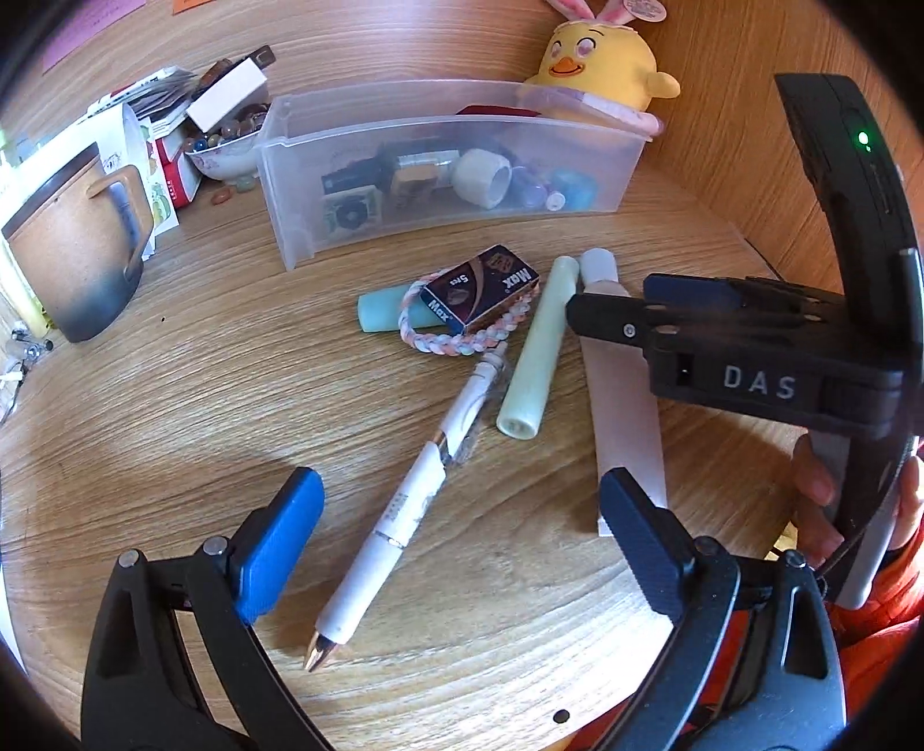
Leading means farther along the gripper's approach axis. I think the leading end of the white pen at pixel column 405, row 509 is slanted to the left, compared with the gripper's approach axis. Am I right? nope
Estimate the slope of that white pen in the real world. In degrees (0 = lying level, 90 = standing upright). 0°
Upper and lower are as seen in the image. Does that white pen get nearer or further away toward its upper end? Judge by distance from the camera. further away
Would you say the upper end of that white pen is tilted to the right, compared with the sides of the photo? yep
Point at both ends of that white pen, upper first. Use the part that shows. column 503, row 341 and column 306, row 670
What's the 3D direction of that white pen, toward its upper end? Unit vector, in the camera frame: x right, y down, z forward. x=0.45, y=-0.72, z=0.53
